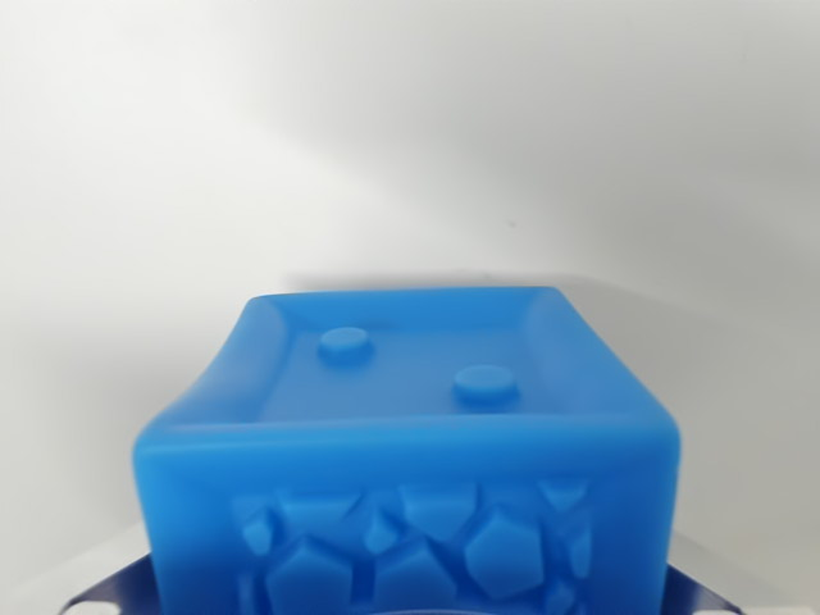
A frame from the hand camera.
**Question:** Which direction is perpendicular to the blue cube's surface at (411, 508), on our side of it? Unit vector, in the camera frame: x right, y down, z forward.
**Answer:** (0.02, 0.30, -0.95)

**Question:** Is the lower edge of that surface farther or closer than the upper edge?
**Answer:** Farther.

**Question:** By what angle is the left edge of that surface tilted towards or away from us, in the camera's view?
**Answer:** 1 degree towards.

